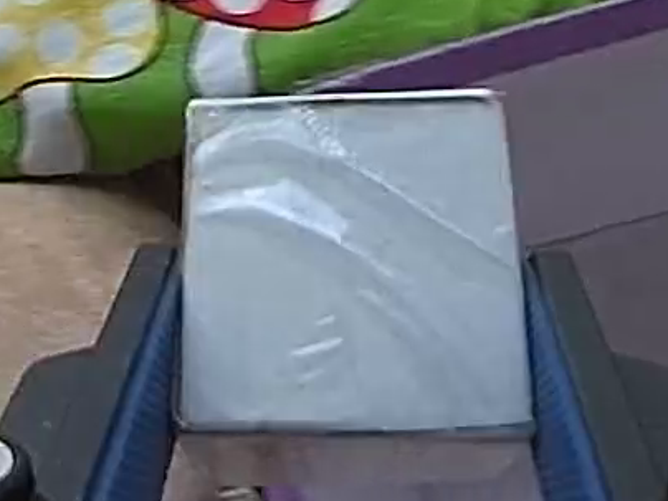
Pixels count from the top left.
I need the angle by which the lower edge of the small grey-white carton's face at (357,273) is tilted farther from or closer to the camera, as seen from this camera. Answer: 22 deg closer
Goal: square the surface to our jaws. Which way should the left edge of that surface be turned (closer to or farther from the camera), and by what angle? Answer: 0 deg
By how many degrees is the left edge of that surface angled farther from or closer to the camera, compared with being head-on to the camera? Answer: 1 deg closer
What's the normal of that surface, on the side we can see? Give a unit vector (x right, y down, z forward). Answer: [-0.01, -0.39, -0.92]
